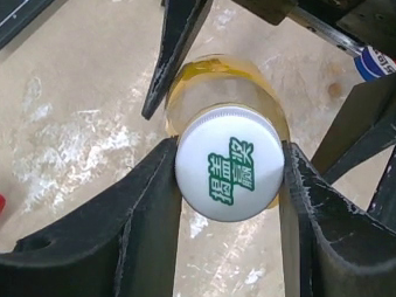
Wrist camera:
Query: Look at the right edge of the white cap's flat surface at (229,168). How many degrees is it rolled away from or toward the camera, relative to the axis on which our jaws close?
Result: Away from the camera by 4°
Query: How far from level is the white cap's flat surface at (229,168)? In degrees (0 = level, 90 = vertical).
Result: 23°
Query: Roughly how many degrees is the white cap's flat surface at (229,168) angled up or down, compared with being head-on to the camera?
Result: Down by 14°
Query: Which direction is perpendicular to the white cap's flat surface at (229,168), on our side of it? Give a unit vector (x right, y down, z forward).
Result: x=-0.03, y=0.19, z=-0.98
